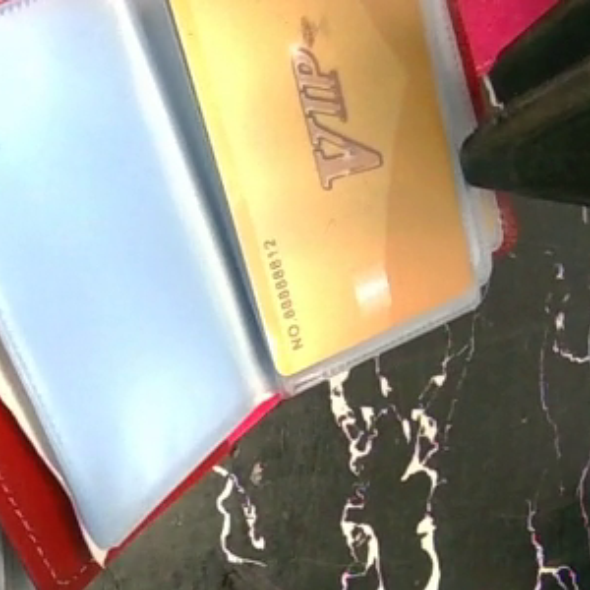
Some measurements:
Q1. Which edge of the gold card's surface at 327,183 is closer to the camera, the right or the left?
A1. left

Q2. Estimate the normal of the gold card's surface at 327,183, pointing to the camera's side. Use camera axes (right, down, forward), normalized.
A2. (0.55, 0.02, -0.84)

